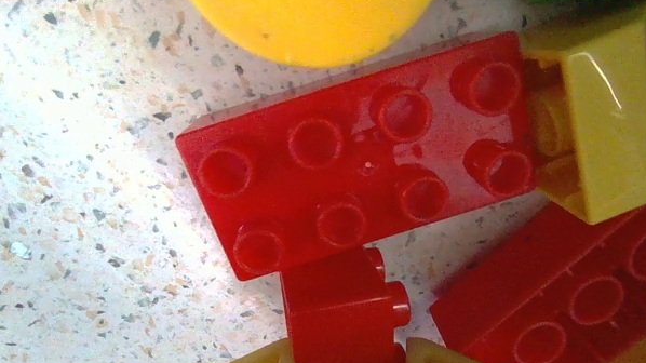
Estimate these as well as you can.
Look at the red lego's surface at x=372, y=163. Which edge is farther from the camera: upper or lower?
Lower.

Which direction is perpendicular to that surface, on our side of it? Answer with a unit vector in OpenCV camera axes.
x=0.04, y=0.27, z=-0.96

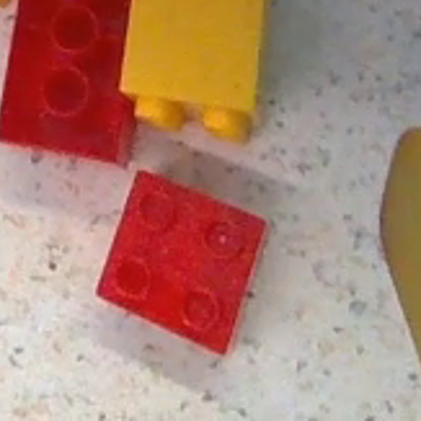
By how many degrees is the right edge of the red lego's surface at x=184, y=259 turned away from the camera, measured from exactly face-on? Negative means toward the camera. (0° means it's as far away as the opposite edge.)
-5

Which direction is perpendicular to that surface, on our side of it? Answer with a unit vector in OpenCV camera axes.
x=-0.06, y=-0.06, z=-1.00

